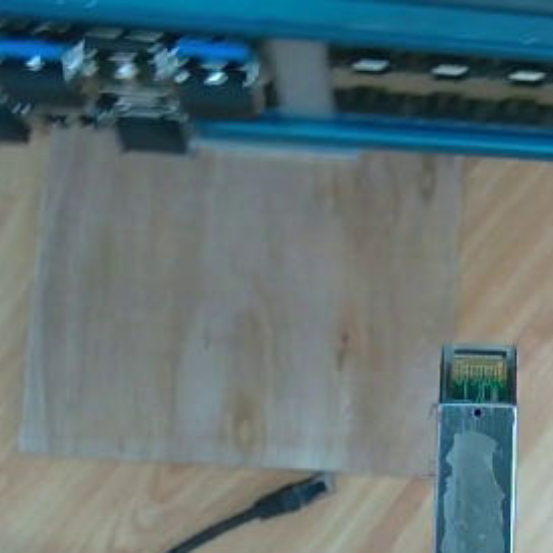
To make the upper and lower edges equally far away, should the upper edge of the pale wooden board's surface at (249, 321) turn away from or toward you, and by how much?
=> Turn it 15° toward me
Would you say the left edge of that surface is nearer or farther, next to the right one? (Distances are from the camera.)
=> Farther
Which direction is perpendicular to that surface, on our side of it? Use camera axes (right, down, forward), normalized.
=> x=-0.15, y=-0.31, z=-0.94
